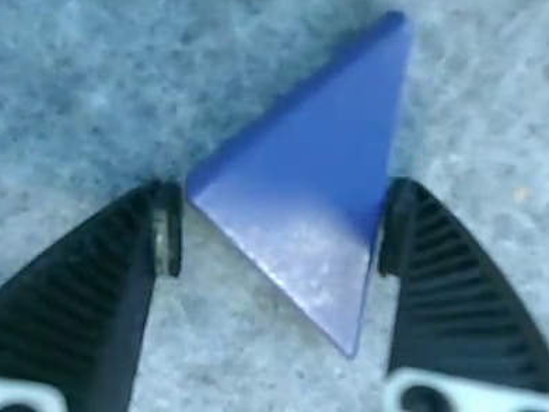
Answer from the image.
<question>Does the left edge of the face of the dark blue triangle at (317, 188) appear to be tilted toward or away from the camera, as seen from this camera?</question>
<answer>Toward.</answer>
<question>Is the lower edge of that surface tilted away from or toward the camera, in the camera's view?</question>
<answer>Away.</answer>
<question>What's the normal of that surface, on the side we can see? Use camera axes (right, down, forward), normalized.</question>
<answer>(0.10, 0.40, -0.91)</answer>
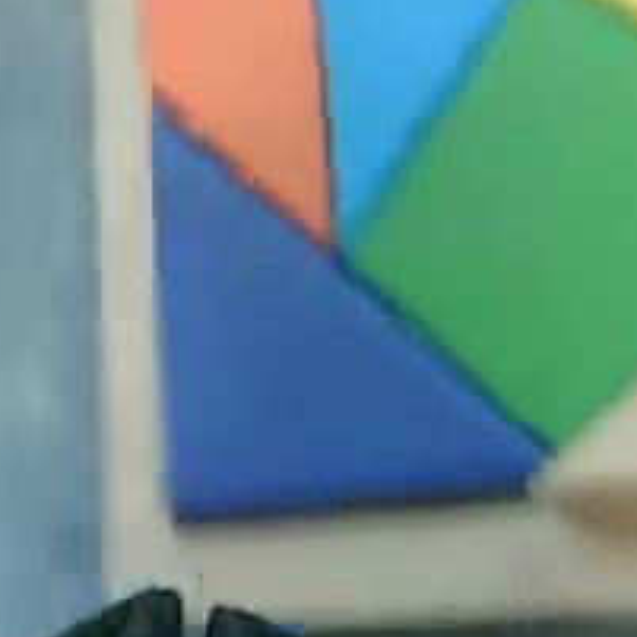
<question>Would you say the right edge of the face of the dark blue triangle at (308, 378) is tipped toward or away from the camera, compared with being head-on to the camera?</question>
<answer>Toward.</answer>
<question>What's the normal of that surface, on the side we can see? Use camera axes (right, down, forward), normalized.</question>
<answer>(-0.59, -0.12, -0.80)</answer>
